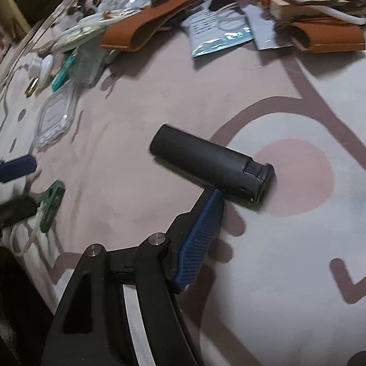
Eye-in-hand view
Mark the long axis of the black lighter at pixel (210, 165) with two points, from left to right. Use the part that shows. (153, 136) and (269, 191)
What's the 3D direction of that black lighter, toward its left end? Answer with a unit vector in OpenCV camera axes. (-0.73, -0.39, 0.56)
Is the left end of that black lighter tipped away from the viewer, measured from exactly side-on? Yep
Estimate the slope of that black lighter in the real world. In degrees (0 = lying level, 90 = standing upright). 1 deg
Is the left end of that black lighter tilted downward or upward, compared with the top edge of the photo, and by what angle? 25 deg up
